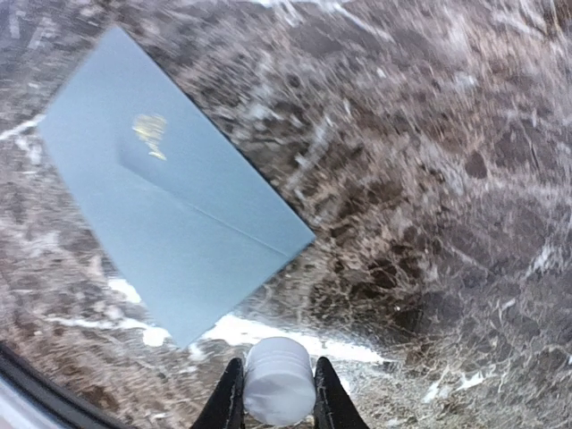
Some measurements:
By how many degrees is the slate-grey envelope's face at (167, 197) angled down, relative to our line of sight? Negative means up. -5
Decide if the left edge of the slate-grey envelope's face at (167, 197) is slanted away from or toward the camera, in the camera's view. away
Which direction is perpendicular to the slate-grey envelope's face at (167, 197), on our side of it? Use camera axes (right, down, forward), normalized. x=-0.12, y=-0.02, z=-0.99
